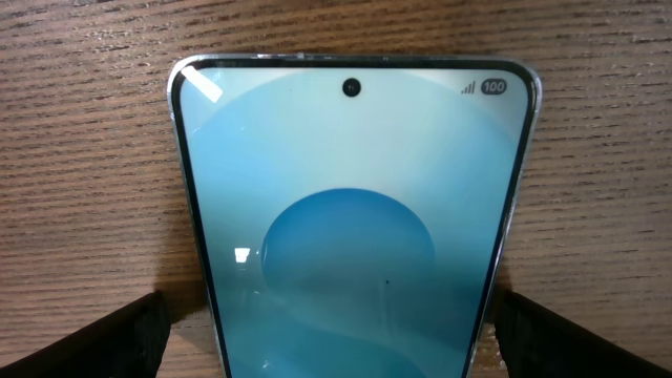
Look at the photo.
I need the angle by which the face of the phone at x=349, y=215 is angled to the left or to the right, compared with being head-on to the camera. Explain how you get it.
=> Normal (right, down, forward): (0.00, 0.40, -0.92)
Result: Right by 2°
